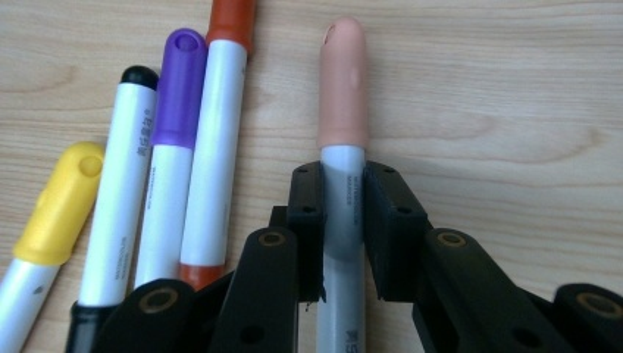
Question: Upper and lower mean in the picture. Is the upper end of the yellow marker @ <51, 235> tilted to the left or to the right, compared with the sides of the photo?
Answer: right

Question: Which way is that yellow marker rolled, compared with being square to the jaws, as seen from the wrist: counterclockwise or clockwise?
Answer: CW

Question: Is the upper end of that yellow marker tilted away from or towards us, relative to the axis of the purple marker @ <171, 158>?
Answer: towards

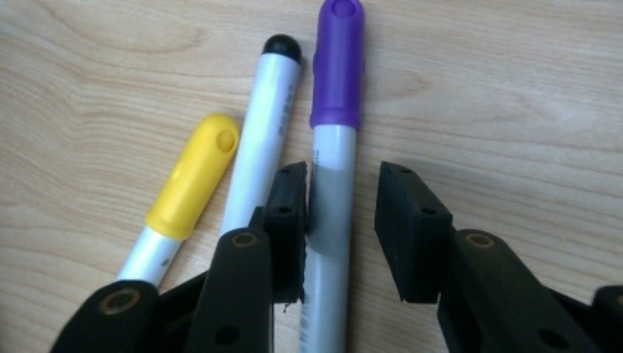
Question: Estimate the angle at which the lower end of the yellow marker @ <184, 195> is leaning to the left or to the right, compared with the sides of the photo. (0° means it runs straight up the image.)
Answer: left by 29°

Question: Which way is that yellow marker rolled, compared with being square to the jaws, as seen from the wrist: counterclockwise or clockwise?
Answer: CW

